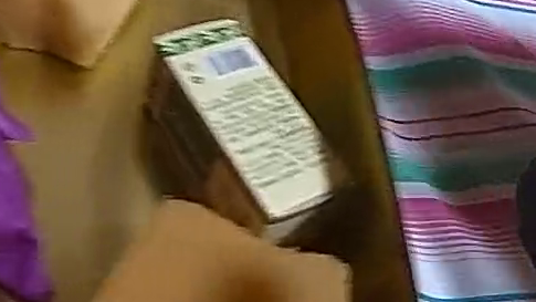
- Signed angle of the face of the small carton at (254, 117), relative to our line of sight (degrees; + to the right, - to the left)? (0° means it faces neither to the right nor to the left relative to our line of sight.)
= 16
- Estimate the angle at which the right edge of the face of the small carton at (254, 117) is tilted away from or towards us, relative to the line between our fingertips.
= 11 deg away from us
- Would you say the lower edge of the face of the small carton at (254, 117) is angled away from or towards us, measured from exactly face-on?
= towards us
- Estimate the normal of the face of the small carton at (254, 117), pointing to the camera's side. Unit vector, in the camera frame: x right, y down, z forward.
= x=0.24, y=-0.55, z=-0.80
